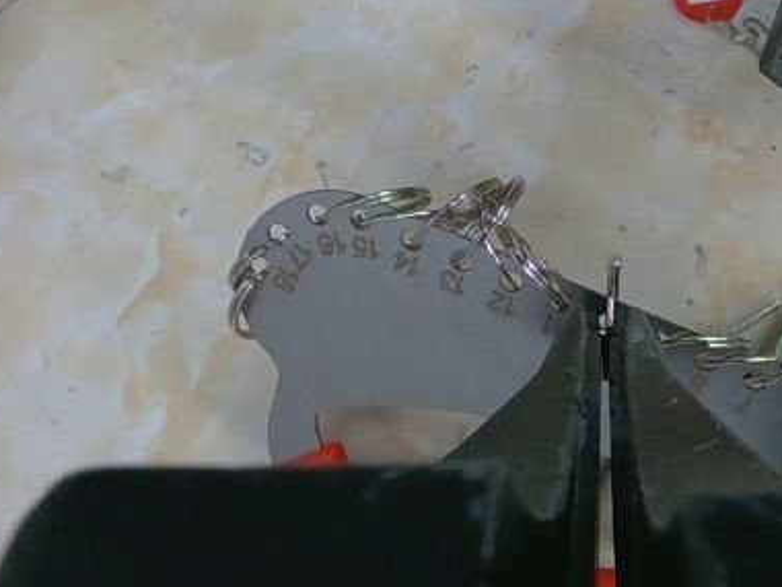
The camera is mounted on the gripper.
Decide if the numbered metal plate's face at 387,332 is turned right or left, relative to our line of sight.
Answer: left
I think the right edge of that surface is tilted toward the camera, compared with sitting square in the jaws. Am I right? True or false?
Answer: true
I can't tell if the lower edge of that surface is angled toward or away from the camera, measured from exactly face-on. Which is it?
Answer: away from the camera
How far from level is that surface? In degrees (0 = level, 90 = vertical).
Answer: 55°
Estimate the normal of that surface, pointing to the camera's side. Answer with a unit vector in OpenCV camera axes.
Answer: x=-0.37, y=0.56, z=-0.75
